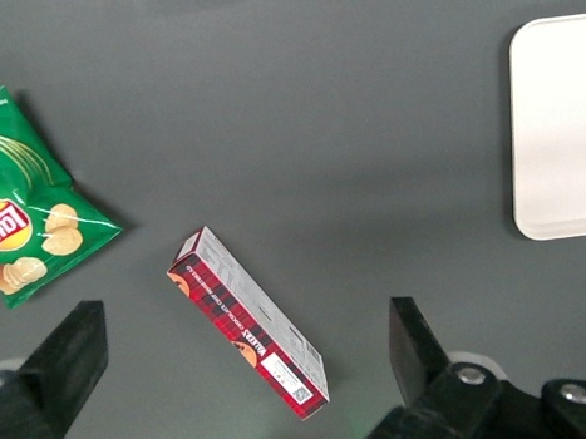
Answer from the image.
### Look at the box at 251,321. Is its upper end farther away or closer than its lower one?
Closer

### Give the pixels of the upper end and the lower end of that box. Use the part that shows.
183,244 and 325,404

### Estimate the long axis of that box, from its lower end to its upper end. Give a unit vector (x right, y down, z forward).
(-0.62, -0.74, -0.28)

